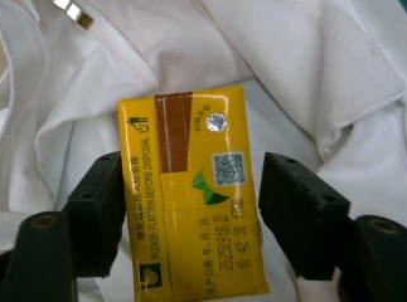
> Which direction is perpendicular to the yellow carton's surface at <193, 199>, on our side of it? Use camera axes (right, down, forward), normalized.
x=0.10, y=-0.07, z=-0.99
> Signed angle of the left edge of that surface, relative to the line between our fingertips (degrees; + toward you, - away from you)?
-2
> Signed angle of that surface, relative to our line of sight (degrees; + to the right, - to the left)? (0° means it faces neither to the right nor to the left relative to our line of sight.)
4
